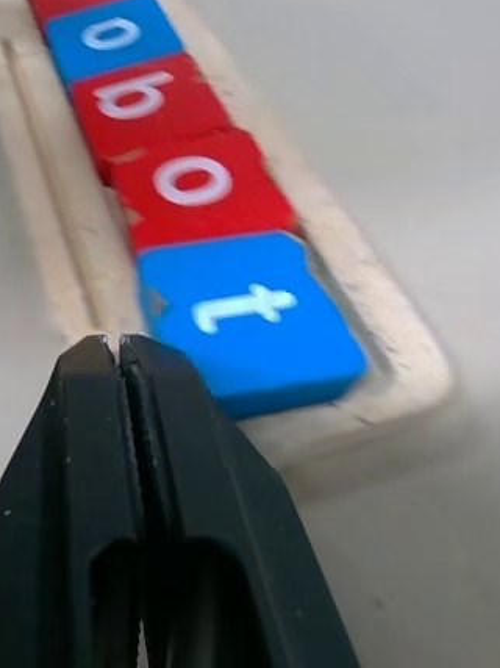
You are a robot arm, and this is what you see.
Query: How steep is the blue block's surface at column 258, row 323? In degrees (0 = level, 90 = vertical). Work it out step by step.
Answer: Normal (right, down, forward): x=0.09, y=-0.56, z=-0.83
Up: x=0.05, y=-0.53, z=-0.85
Result: 3°.
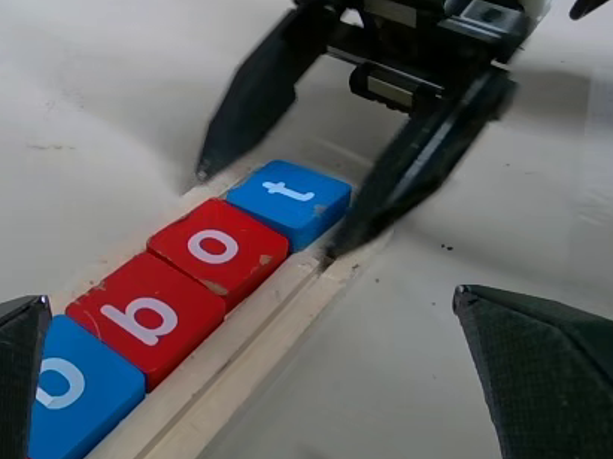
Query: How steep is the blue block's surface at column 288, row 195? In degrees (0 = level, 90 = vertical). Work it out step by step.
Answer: Normal (right, down, forward): x=0.11, y=-0.79, z=-0.61
Up: x=0.17, y=-0.77, z=-0.62
Result: 4°.
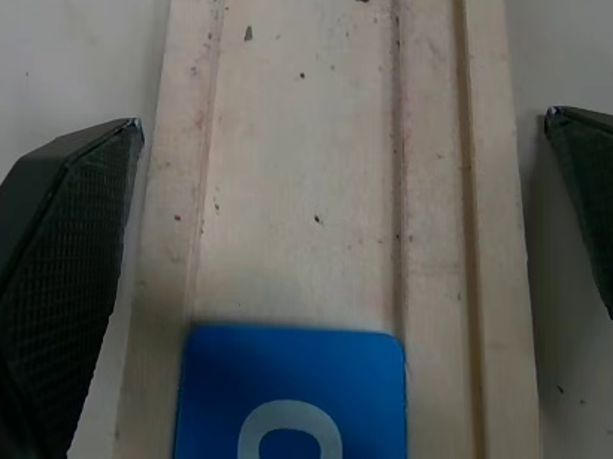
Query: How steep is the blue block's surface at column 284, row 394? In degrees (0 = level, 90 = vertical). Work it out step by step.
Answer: Normal (right, down, forward): x=-0.06, y=-0.19, z=-0.98
Up: x=-0.06, y=-0.14, z=-0.99
Result: 3°.
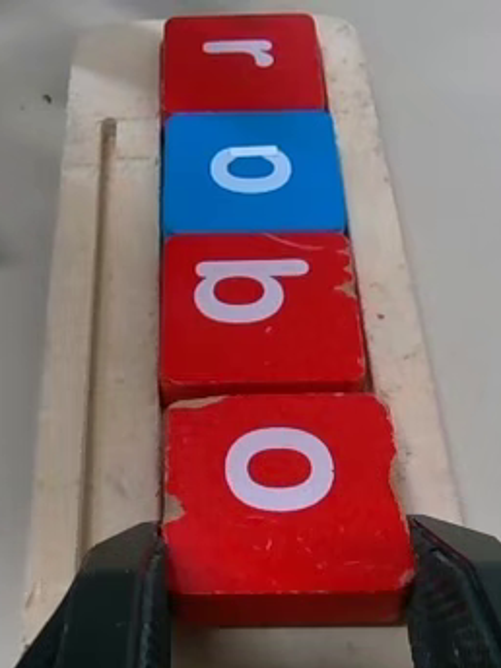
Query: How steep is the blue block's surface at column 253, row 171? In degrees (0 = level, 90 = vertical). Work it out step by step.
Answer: Normal (right, down, forward): x=0.01, y=-0.64, z=-0.77
Up: x=0.02, y=-0.63, z=-0.78
Result: 1°.
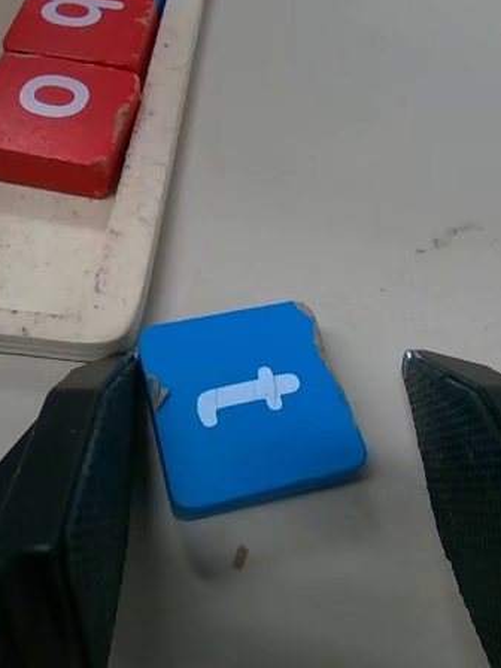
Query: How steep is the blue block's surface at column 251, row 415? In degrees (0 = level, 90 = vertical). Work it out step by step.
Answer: Normal (right, down, forward): x=0.12, y=-0.49, z=-0.87
Up: x=0.13, y=-0.49, z=-0.86
Result: 0°.
